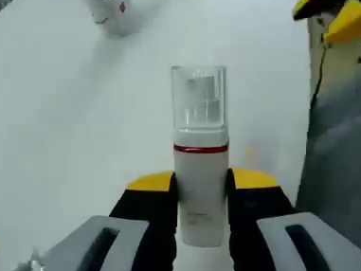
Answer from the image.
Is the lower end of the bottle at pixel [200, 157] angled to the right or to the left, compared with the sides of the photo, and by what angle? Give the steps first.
Ends: lower [203, 247]; upper [199, 66]
Result: right by 1°
